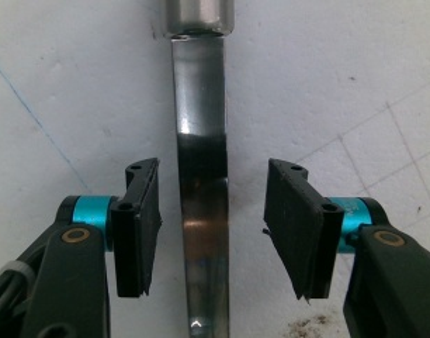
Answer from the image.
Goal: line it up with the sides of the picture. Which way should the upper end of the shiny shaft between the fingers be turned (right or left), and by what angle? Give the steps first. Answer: Ends: upper column 198, row 36; lower column 210, row 337
Result: Turn it 2 degrees right
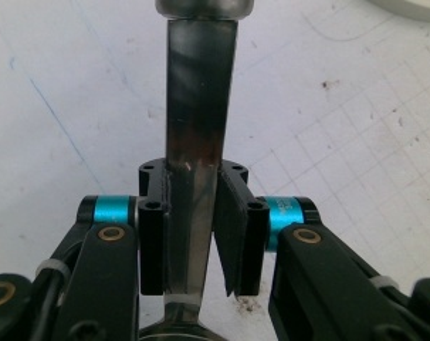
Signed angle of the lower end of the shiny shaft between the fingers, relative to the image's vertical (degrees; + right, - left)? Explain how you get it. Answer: Ends: lower column 180, row 320; upper column 204, row 20
Result: -5
